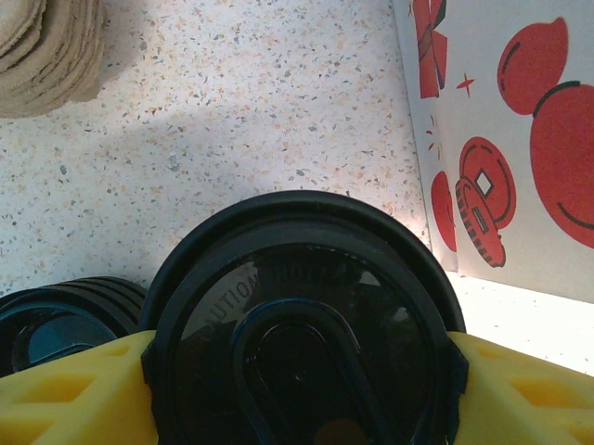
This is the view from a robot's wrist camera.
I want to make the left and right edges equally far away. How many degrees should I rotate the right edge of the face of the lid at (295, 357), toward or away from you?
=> Turn it toward me by 1°
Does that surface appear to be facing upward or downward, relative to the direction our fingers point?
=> Up
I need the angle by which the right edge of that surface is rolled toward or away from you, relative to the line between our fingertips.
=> Away by 2°
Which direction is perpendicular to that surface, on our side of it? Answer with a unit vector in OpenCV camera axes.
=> (0.01, -0.03, -1.00)
